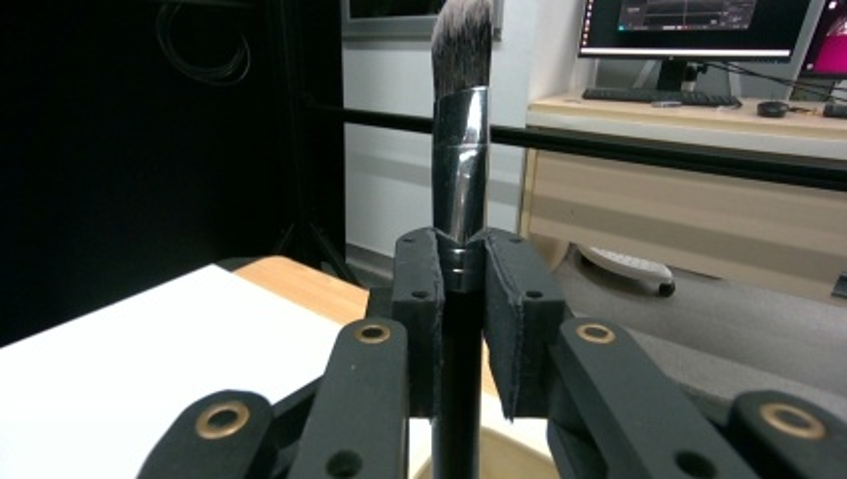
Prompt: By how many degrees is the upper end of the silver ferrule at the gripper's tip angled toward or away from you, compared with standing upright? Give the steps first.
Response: Ends: upper <462, 88>; lower <459, 290>
Axis, lower to upper (right, down, forward): (-0.01, -0.98, -0.21)
Up: (0.04, -0.92, -0.40)
Result: away from me by 11 degrees

